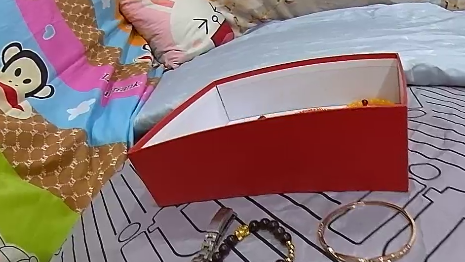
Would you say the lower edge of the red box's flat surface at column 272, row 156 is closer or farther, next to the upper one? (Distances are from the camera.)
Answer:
Farther.
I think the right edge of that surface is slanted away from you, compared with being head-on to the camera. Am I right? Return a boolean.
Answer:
False
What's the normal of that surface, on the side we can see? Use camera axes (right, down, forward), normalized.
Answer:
x=-0.36, y=0.49, z=-0.79
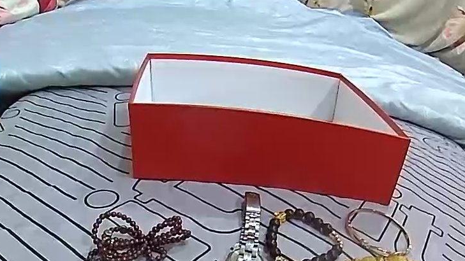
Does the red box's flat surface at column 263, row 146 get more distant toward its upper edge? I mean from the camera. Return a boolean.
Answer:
False
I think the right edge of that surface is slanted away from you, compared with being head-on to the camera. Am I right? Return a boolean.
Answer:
True
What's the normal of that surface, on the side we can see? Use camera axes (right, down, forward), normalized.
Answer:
x=0.08, y=0.43, z=-0.90
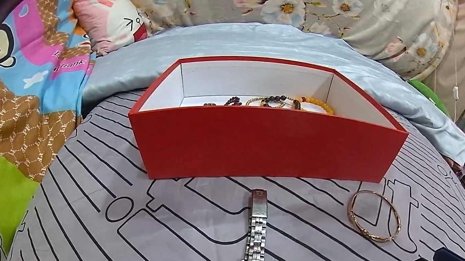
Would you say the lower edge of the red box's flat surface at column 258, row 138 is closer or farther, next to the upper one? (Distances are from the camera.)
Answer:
Farther.
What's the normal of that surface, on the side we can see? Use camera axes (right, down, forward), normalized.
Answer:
x=0.01, y=0.55, z=-0.83
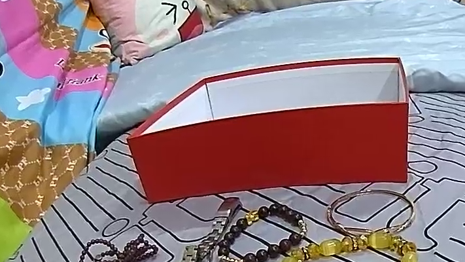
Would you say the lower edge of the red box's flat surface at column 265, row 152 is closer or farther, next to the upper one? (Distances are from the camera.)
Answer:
Farther.
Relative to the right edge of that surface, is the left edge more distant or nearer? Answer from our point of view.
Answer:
More distant.
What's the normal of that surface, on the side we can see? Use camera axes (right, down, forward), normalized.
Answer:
x=-0.29, y=0.40, z=-0.87
